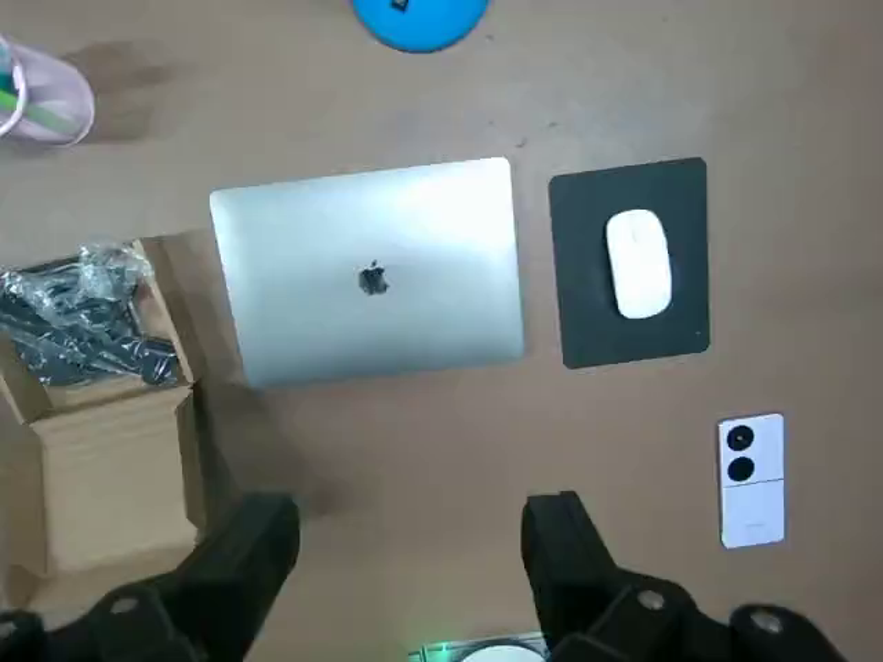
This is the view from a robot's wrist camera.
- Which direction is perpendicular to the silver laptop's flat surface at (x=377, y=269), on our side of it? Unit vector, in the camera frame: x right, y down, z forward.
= (0.00, 0.23, -0.97)
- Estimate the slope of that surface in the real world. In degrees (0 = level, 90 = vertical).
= 0 deg.
